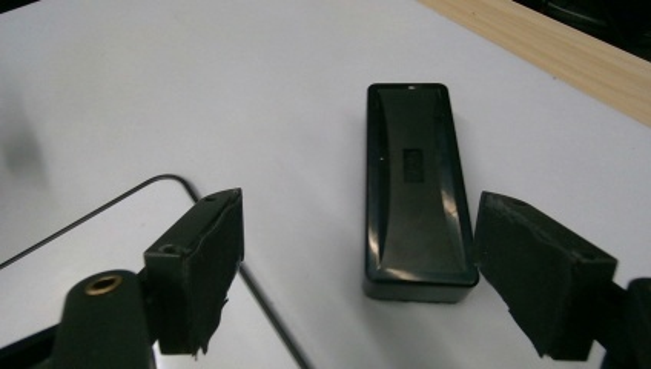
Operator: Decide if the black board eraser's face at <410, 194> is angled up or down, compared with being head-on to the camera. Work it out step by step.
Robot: Normal (right, down, forward): (-0.07, -0.52, -0.85)
Result: Up.
